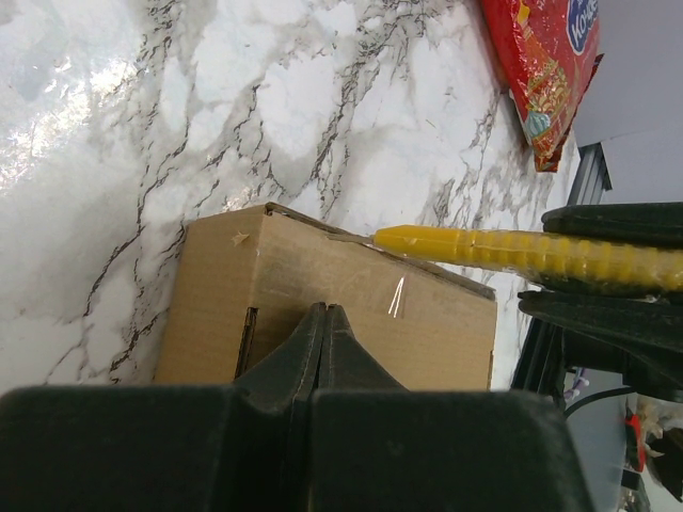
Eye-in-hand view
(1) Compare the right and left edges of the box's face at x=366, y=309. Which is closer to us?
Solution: left
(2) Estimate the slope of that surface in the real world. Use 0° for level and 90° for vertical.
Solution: 1 degree
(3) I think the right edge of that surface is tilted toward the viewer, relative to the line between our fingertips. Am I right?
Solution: no
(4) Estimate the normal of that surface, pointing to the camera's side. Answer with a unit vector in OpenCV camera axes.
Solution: (0.70, -0.01, -0.71)
